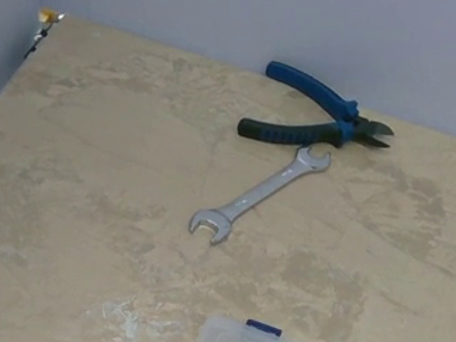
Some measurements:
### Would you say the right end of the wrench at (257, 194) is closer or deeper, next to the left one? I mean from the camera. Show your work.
Ends: right (325, 148); left (193, 238)
Axis, left to right (right, down, forward): [0.68, -0.42, 0.60]
Result: deeper

